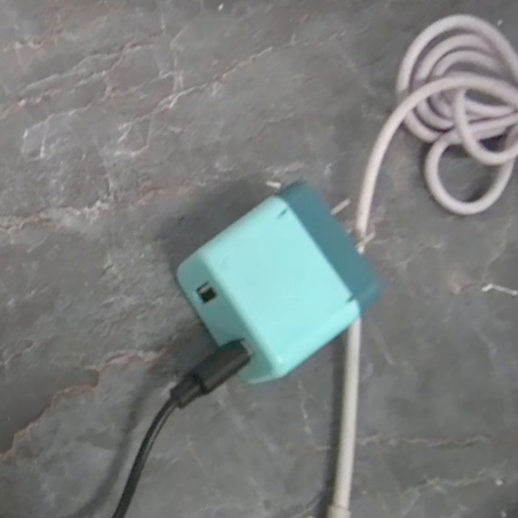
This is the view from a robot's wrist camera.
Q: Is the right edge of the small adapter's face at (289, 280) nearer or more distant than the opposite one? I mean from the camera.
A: More distant.
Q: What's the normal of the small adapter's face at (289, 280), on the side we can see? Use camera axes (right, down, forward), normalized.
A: (0.42, -0.26, -0.87)
